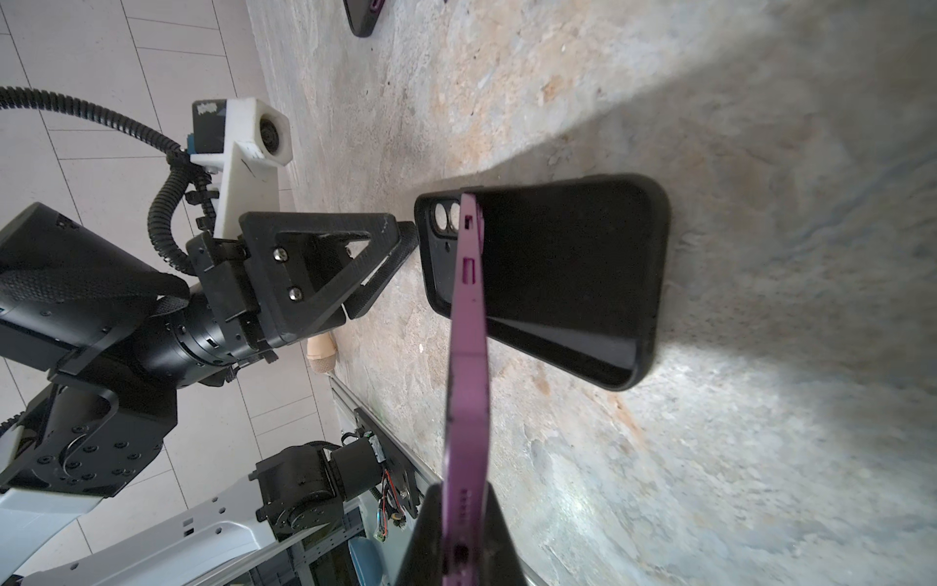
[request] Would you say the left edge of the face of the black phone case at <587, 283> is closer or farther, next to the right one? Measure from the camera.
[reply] farther
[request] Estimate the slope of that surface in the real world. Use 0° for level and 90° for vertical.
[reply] 0 degrees
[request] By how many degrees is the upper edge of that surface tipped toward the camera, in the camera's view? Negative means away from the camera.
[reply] 14
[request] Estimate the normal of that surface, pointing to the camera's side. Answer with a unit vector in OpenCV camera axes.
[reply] x=-0.79, y=0.23, z=-0.57
